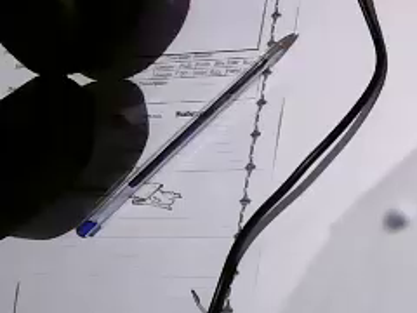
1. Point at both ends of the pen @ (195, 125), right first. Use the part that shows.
(295, 34) and (79, 235)
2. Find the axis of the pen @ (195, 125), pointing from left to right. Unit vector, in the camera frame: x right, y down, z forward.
[0.63, -0.66, -0.40]
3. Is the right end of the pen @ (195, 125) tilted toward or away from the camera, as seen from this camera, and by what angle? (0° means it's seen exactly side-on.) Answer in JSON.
{"direction": "toward", "degrees": 23}
